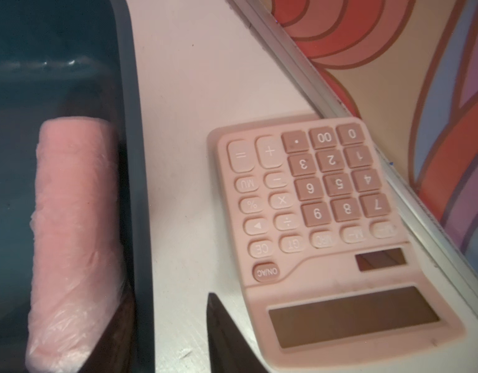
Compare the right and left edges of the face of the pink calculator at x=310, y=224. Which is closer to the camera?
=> the left edge
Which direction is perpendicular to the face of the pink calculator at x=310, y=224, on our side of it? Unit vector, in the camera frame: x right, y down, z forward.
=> [0.30, -0.24, -0.92]
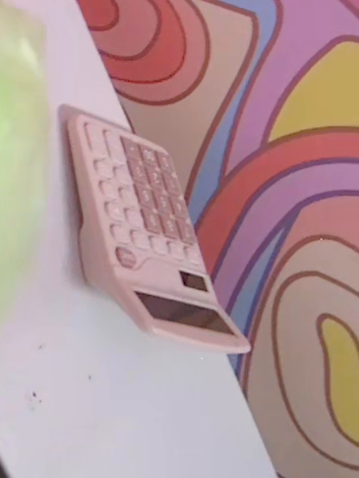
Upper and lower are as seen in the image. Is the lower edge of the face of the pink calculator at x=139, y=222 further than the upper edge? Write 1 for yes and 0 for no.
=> 0
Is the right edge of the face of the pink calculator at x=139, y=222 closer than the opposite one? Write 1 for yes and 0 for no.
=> 0
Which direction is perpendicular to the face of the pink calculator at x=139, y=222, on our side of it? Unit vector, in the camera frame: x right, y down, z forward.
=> [0.84, -0.30, -0.44]
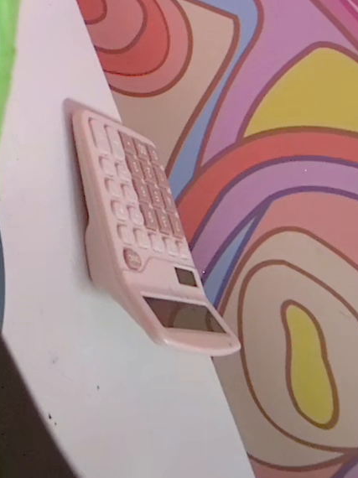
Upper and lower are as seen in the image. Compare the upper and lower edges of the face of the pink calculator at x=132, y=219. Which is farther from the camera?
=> the upper edge
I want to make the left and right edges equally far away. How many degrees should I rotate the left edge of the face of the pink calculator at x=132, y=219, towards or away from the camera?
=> turn it away from the camera by 65°
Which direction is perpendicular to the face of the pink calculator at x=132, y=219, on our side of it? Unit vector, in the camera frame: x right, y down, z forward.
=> [0.89, -0.26, -0.37]
